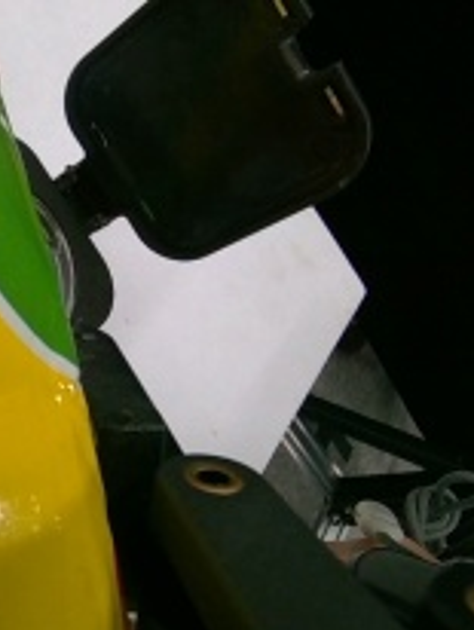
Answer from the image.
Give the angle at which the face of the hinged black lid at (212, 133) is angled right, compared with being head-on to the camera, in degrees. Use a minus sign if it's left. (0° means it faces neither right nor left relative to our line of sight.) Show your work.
Normal (right, down, forward): [-0.28, 0.40, -0.87]
Result: -18
